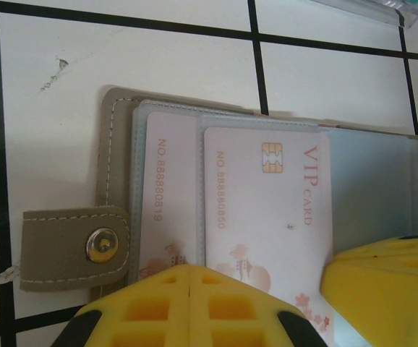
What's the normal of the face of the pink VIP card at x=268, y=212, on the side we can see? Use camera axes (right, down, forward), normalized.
[0.38, -0.07, -0.92]
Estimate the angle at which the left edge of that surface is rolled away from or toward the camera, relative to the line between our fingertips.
toward the camera by 18°
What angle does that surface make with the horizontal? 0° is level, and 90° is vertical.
3°
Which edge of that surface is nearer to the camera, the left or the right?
the left edge
